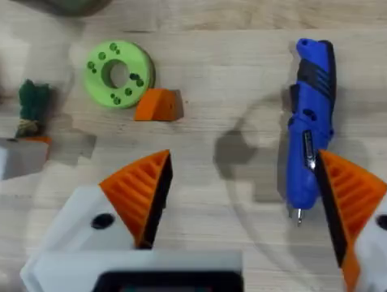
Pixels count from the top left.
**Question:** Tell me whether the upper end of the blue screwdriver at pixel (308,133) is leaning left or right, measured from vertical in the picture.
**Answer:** Right

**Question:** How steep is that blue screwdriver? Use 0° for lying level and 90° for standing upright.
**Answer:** 3°

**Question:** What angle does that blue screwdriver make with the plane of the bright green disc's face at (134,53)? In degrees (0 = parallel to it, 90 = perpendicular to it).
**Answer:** 3°

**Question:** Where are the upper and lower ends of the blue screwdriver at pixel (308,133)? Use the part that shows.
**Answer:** (323,39) and (295,224)

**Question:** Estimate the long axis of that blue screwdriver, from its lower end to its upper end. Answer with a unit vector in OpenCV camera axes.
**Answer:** x=0.14, y=-0.99, z=-0.06

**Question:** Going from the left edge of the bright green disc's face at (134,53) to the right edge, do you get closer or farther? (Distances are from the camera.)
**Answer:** Closer

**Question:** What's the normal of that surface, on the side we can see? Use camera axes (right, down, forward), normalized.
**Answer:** x=-0.22, y=0.08, z=-0.97

